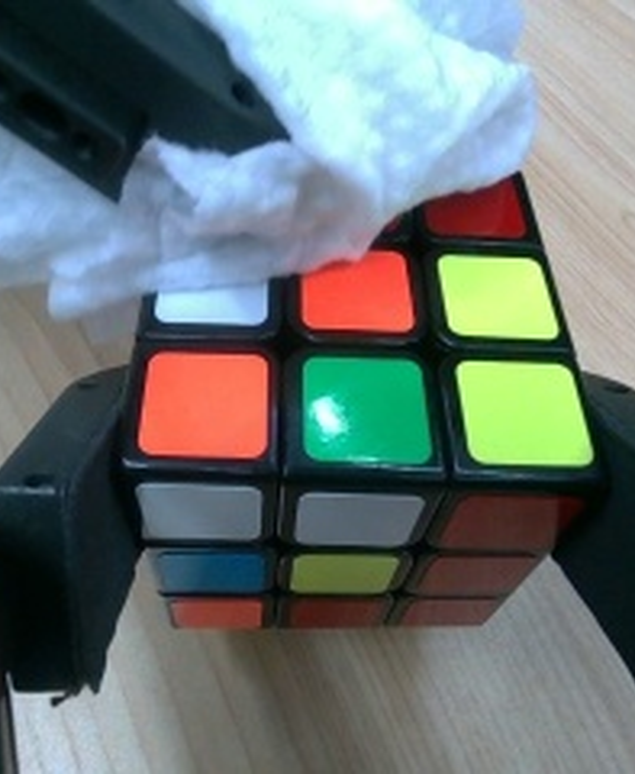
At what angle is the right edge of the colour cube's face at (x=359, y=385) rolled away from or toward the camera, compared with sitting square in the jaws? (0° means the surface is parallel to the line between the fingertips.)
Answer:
Away from the camera by 2°.
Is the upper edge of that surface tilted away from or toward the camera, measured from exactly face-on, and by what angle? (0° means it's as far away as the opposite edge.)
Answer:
Away from the camera by 28°.
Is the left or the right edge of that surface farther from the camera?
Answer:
The right edge.
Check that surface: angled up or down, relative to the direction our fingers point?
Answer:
Up.
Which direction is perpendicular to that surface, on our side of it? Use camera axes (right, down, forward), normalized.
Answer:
x=0.10, y=-0.46, z=-0.88
